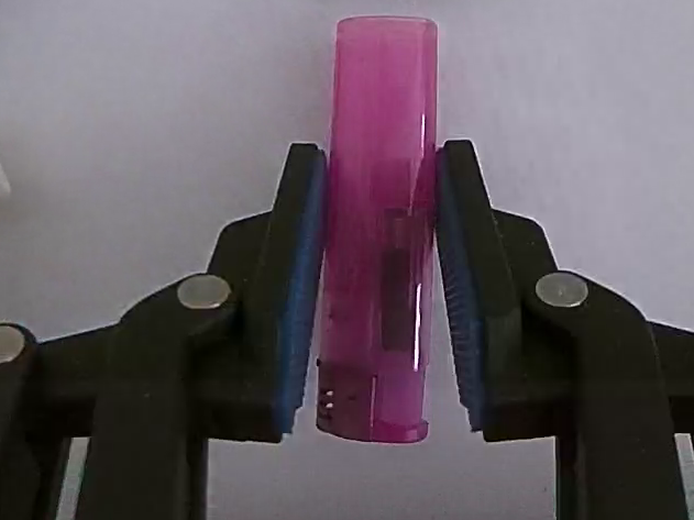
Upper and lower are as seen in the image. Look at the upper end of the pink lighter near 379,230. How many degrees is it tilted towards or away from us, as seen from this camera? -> 2° towards
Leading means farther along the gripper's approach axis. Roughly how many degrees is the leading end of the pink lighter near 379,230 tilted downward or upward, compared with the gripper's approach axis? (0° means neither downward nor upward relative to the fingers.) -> 56° up
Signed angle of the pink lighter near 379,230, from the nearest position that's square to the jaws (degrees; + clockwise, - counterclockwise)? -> 5
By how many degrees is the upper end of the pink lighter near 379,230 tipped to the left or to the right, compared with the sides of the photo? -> 4° right
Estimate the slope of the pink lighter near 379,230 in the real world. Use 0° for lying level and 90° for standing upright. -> 3°
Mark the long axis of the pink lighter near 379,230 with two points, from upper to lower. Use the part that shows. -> 394,16 and 362,442
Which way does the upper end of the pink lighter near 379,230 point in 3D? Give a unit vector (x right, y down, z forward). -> (0.08, -0.99, -0.08)
